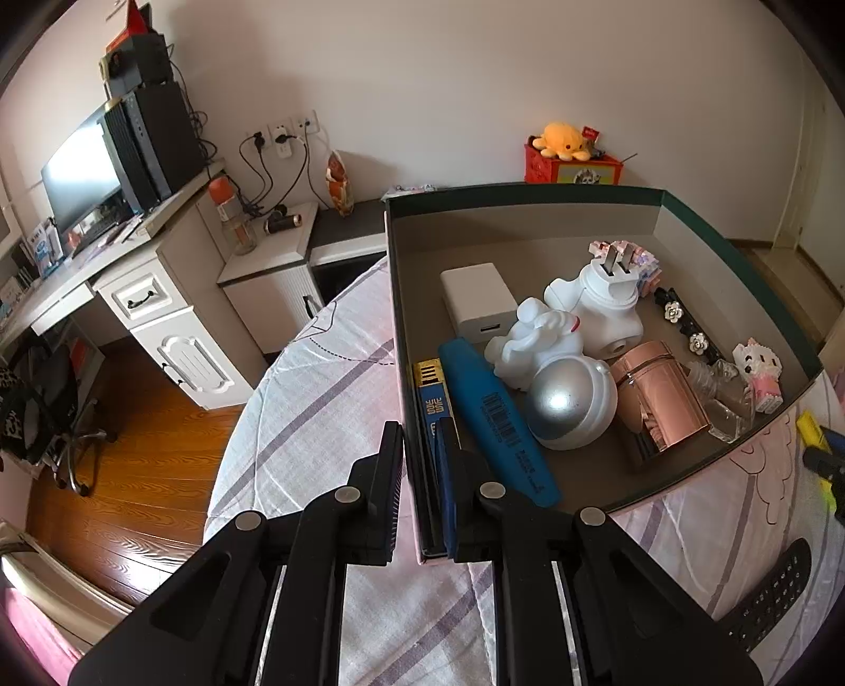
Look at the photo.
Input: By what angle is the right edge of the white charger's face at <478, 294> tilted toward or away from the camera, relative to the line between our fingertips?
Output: toward the camera by 9 degrees
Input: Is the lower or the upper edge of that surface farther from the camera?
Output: the upper edge
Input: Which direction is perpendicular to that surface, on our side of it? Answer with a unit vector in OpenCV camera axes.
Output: (-0.12, -0.64, -0.76)
